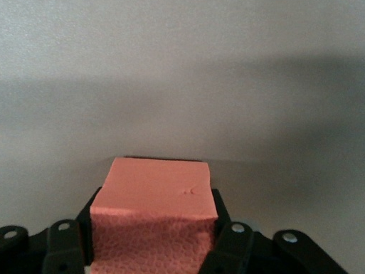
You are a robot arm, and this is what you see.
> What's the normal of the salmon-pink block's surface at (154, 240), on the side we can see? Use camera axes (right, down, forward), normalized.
[0.00, 0.26, -0.97]
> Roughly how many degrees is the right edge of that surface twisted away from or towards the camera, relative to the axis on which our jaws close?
Towards by 1 degree.
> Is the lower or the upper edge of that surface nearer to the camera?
Upper.
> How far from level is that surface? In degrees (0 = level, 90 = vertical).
4 degrees.
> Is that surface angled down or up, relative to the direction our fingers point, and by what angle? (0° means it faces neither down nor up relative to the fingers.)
Down by 3 degrees.
